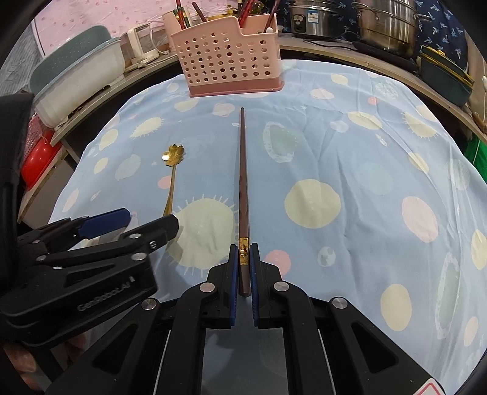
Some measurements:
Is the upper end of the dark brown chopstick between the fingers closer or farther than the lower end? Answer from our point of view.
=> farther
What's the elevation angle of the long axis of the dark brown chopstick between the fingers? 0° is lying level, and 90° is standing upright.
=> 3°
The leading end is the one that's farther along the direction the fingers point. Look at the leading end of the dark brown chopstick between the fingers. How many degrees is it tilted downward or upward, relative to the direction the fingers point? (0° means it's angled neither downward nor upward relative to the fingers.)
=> up by 38°
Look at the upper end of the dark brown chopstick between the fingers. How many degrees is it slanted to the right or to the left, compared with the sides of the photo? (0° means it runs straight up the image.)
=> left by 1°
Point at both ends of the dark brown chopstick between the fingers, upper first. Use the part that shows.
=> (242, 107) and (244, 297)
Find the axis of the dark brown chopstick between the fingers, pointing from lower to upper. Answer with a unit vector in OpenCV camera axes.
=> [-0.01, -0.77, 0.64]
